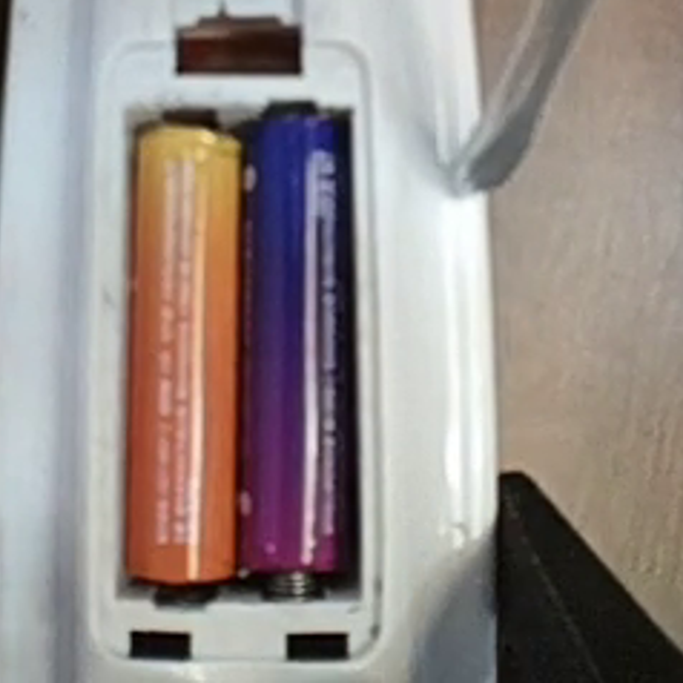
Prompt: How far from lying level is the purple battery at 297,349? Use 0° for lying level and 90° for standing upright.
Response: 7°

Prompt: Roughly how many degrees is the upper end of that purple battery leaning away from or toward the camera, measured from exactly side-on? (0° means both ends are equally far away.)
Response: 2° away from the camera

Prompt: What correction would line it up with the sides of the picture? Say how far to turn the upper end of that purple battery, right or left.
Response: 0°

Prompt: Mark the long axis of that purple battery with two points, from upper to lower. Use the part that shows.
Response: 295,107 and 295,592

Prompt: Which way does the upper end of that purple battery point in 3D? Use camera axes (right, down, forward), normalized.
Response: x=-0.01, y=-1.00, z=0.04

